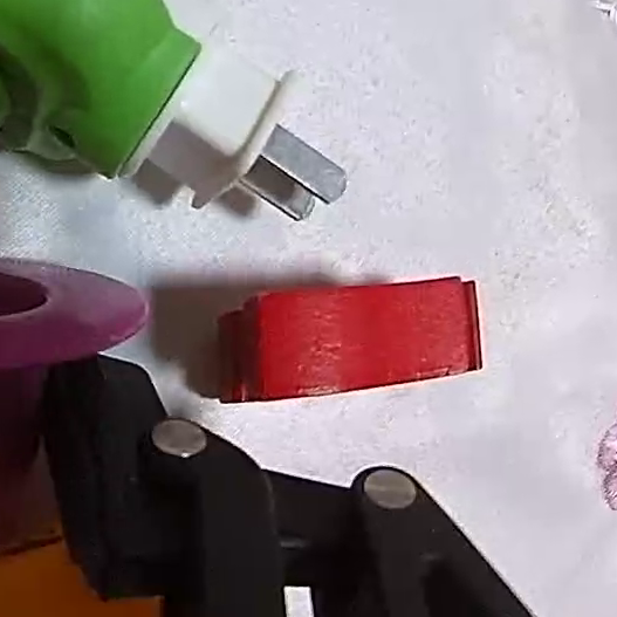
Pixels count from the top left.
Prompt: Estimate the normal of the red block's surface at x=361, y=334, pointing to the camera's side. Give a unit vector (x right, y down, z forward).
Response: (0.40, -0.17, -0.90)

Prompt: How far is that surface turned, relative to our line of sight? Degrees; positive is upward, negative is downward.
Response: 9

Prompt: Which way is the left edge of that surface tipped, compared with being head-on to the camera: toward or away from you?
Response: Toward

